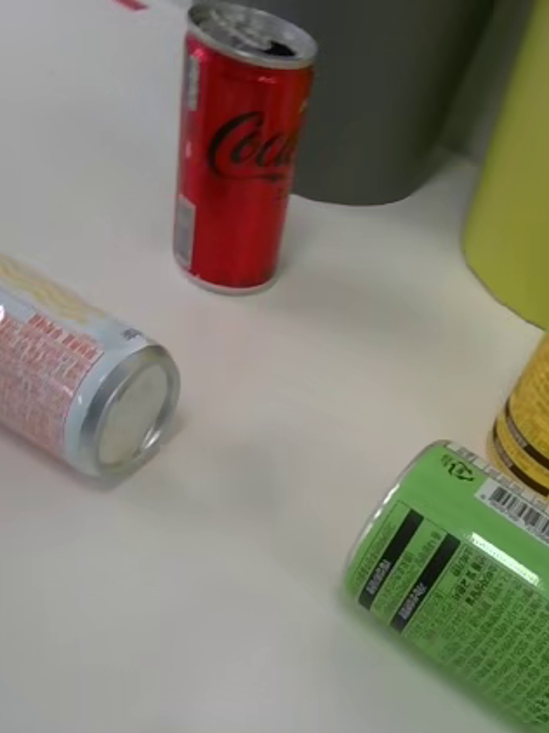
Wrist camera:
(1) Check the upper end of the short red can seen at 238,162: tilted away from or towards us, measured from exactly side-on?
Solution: towards us
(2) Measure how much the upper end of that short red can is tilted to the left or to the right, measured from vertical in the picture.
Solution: 5 degrees to the right
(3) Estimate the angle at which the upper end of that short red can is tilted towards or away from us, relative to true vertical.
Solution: 0 degrees
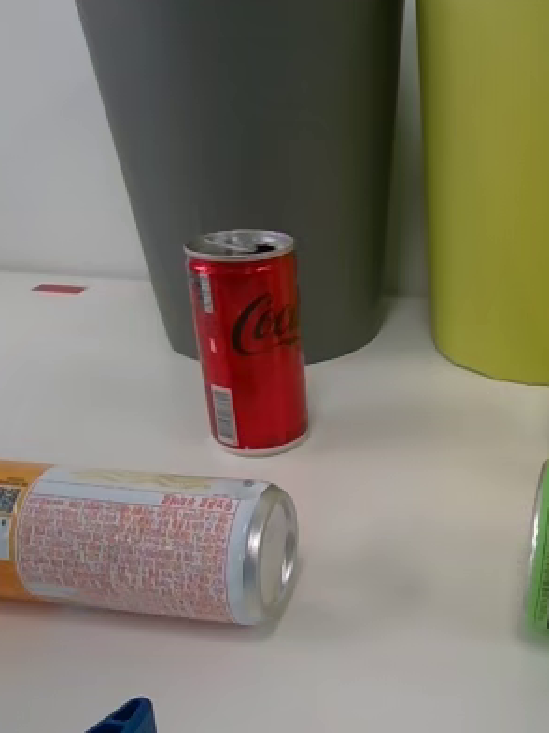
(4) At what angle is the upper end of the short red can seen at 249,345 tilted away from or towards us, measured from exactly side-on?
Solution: 21 degrees towards us
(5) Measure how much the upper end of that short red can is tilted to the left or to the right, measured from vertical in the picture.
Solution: 7 degrees to the left
